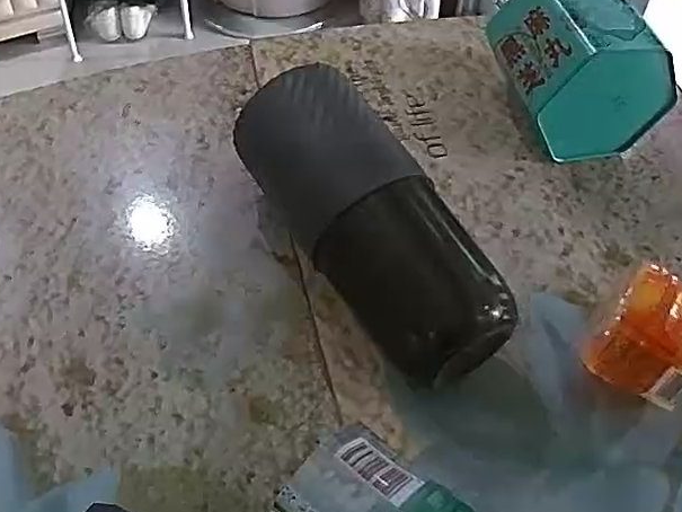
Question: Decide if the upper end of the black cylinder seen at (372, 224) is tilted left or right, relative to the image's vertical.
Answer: left

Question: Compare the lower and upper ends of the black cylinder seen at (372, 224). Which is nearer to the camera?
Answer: lower

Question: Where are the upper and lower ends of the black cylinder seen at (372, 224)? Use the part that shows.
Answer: (264, 83) and (481, 366)

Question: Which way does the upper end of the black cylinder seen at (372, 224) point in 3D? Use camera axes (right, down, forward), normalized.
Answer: x=-0.55, y=-0.75, z=0.37

